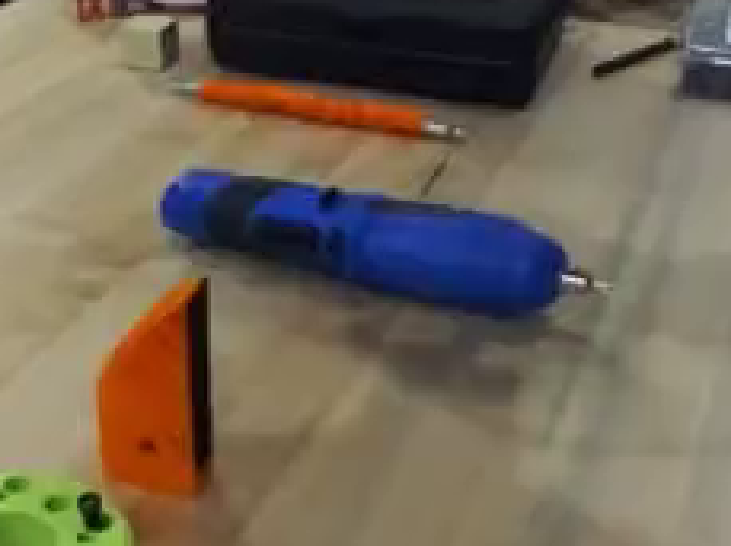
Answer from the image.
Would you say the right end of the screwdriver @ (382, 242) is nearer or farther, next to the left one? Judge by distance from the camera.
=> nearer
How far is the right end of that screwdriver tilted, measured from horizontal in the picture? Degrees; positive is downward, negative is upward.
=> 12
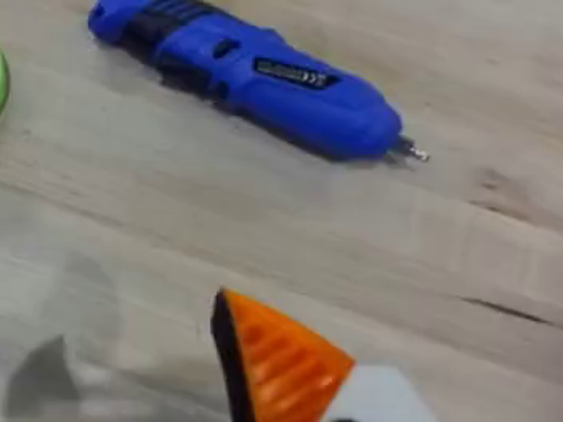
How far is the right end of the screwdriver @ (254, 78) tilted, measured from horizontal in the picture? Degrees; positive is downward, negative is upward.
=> 23
